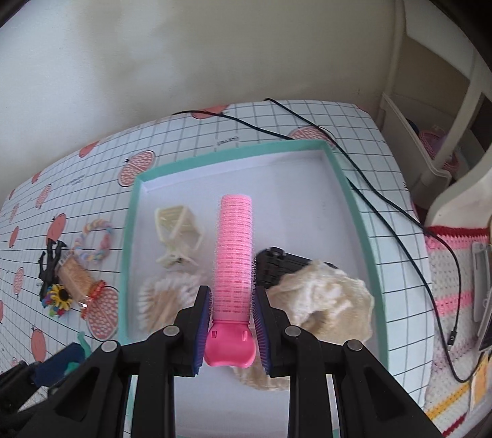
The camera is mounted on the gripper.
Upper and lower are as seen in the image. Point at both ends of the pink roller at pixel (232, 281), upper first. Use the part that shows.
(235, 194) and (230, 367)
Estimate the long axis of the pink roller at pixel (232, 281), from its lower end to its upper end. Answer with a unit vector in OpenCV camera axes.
(0.00, -0.90, 0.43)
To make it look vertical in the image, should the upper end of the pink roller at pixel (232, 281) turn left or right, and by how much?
turn it 2 degrees left
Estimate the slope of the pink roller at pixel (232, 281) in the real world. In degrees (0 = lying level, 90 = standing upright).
2 degrees
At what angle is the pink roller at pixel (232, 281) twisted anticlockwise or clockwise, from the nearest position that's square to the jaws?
2 degrees clockwise
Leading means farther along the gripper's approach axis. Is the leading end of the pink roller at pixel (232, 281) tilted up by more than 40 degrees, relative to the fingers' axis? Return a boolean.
true
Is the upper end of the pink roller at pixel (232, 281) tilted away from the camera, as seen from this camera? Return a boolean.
true
